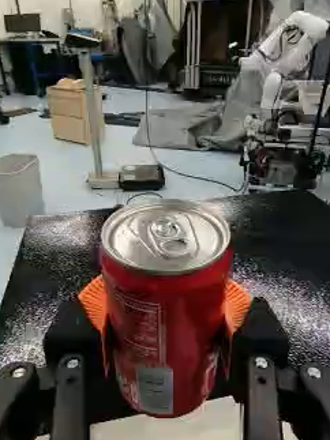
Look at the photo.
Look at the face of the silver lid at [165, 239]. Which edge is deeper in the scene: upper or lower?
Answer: upper
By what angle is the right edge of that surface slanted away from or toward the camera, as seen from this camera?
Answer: 2 degrees away
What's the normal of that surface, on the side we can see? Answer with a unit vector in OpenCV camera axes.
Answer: (0.02, -0.81, -0.59)
